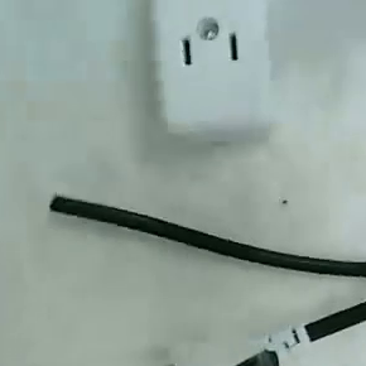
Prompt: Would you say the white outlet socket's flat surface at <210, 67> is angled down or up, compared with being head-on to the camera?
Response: up

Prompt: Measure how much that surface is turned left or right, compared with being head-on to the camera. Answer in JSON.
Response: {"direction": "left", "degrees": 12}

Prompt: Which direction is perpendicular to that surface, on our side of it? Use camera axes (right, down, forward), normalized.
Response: [-0.25, -0.11, -0.96]

